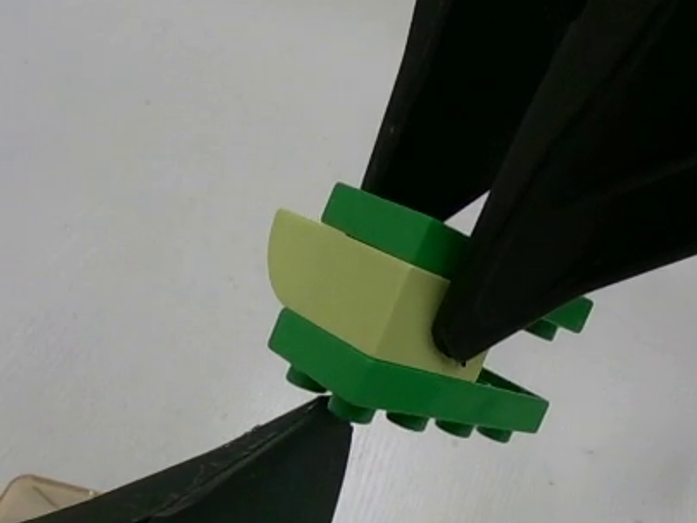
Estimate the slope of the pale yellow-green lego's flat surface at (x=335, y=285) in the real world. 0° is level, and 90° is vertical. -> 47°
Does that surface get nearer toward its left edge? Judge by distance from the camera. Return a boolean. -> false
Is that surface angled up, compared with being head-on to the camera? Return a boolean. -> true
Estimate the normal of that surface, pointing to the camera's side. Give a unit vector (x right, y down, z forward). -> [-0.69, -0.25, -0.68]
